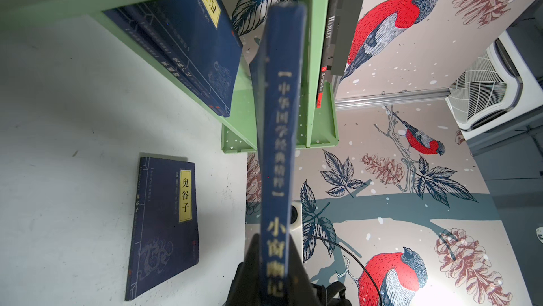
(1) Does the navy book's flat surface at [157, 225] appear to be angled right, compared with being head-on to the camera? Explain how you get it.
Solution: Normal (right, down, forward): [0.96, -0.10, -0.28]
Result: Yes
